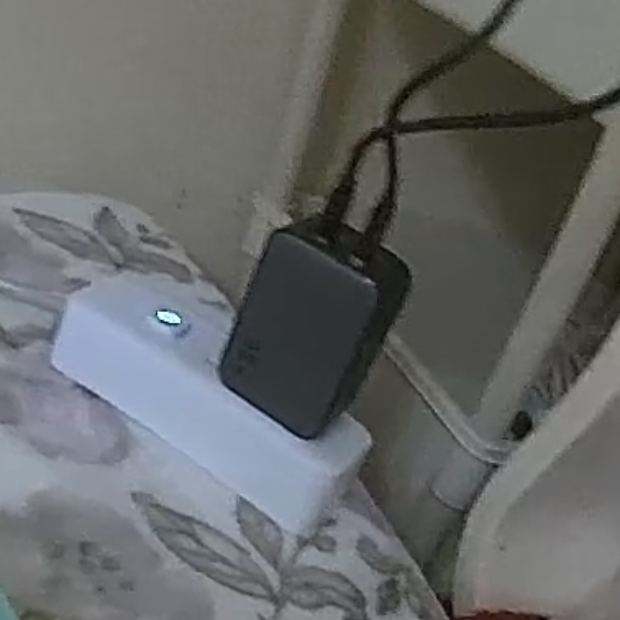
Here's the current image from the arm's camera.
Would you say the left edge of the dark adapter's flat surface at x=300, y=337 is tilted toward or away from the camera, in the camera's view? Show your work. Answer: Normal (right, down, forward): [-0.32, 0.30, -0.90]
Result: Away from the camera
